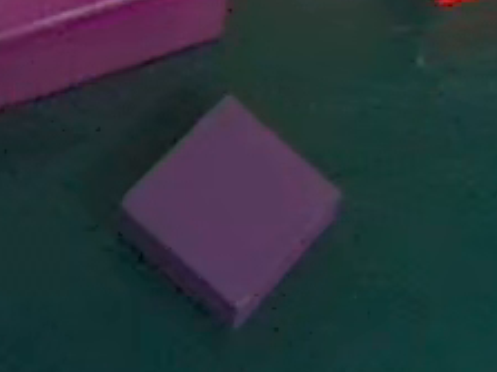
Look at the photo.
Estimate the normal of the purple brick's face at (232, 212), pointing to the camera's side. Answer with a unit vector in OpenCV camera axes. (0.05, -0.31, -0.95)
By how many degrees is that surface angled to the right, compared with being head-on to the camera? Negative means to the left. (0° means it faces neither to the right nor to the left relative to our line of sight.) 2
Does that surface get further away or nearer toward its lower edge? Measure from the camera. nearer
